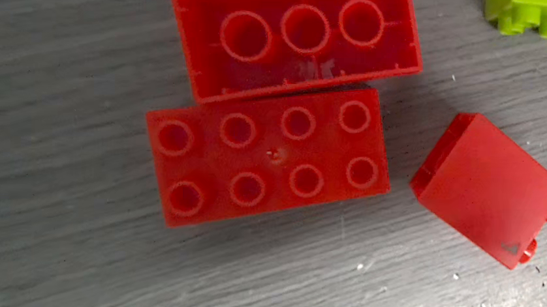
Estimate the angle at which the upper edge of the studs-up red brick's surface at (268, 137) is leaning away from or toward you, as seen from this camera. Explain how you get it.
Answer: Normal (right, down, forward): [-0.17, 0.15, -0.97]
Result: 7 deg toward me
